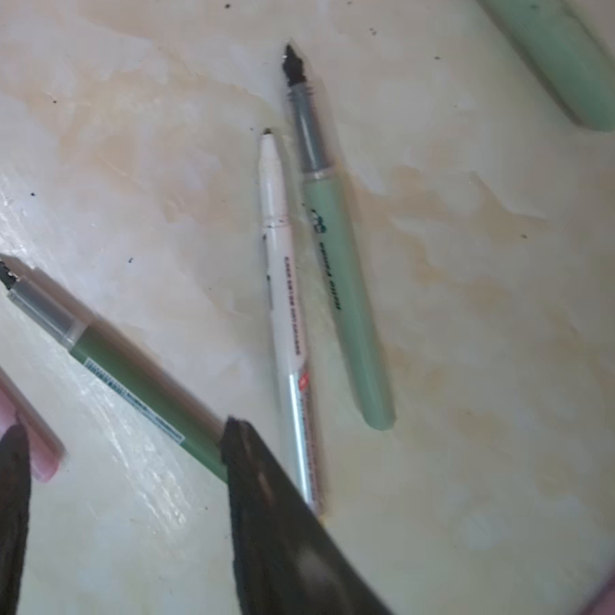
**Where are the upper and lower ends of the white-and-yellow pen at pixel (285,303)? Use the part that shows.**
(266,130) and (308,512)

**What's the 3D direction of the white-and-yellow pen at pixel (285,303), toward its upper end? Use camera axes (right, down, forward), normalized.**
[-0.07, -0.96, -0.28]

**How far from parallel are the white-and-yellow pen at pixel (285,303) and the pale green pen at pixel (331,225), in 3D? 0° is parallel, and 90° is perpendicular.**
8 deg.

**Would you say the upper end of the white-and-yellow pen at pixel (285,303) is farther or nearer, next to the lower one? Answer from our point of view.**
Nearer.

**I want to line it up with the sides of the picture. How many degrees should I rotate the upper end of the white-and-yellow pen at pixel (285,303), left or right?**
Turn it 6 deg right.

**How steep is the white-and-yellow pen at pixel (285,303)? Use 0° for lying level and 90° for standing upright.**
1 deg.

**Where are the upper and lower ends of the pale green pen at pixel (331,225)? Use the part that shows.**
(287,44) and (381,430)

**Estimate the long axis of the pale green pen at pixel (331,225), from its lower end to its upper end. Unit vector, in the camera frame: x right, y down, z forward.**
[-0.19, -0.93, -0.31]

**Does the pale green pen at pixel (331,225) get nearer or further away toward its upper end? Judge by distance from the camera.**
Nearer.

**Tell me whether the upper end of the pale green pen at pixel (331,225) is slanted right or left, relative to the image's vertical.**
Left.

